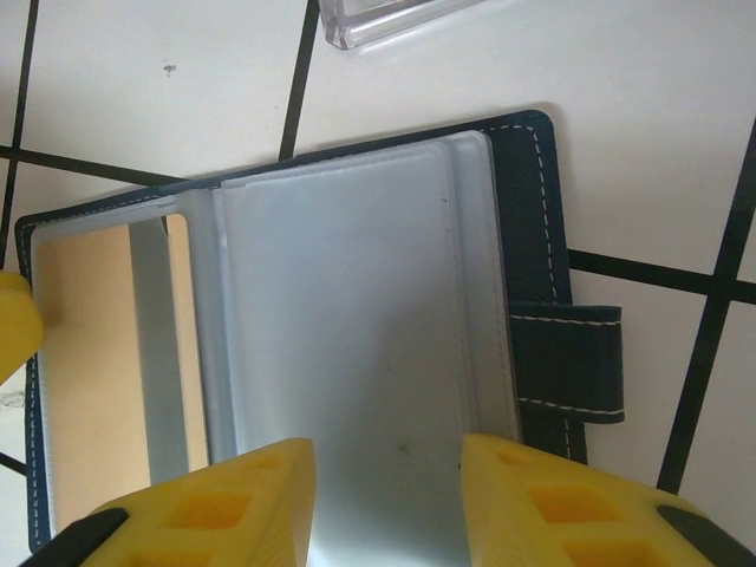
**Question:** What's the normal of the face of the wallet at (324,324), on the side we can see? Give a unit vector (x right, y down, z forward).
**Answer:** [-0.35, 0.02, -0.94]

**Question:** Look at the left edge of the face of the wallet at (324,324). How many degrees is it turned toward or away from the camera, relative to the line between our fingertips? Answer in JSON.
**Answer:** {"direction": "away", "degrees": 20}

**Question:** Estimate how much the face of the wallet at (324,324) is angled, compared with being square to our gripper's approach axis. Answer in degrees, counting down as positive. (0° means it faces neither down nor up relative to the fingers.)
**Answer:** -25

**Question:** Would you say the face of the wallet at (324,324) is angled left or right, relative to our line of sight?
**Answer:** Left

